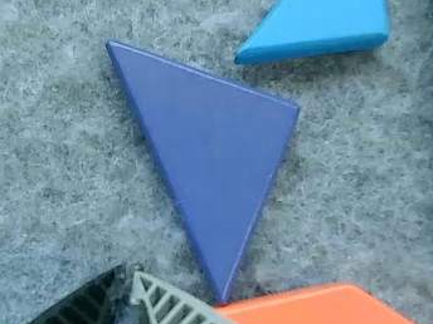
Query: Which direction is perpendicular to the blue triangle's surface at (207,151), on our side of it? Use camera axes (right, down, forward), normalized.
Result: [0.00, -0.13, -0.99]
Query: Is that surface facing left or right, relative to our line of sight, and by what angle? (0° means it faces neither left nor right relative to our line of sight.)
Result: Left by 1 deg
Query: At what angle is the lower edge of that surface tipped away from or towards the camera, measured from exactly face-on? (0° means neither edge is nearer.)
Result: Towards the camera by 8 deg
